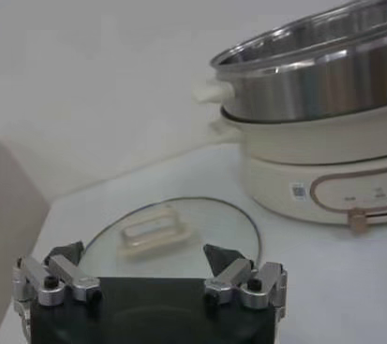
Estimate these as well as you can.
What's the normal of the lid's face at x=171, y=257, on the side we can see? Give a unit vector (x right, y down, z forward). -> x=-0.26, y=-0.86, z=-0.44
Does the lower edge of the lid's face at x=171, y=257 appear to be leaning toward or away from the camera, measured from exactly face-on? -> Toward the camera.
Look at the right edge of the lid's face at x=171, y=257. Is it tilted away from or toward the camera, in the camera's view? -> Toward the camera.
